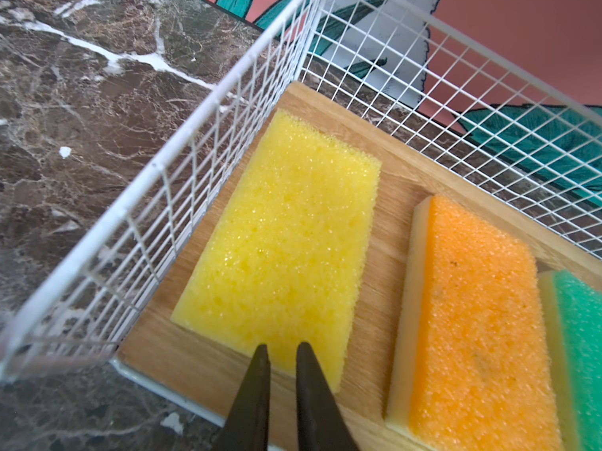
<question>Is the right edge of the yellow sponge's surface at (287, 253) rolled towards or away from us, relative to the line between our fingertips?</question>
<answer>Away.</answer>
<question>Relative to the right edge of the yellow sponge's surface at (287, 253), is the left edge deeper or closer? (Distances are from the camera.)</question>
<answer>Closer.</answer>
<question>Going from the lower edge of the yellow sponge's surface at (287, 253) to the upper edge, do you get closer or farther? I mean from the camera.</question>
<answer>Farther.</answer>
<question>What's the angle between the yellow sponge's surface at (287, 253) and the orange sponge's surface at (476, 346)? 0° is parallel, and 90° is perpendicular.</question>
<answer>4°.</answer>
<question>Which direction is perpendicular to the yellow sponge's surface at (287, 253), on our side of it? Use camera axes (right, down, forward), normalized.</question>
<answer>(0.32, -0.31, -0.90)</answer>
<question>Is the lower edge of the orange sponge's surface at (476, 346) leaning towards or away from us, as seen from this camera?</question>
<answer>Towards.</answer>
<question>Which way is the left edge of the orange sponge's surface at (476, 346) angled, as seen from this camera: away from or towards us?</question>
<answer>Towards.</answer>
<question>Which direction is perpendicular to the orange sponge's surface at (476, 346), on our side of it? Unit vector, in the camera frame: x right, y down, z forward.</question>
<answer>(0.34, -0.37, -0.86)</answer>
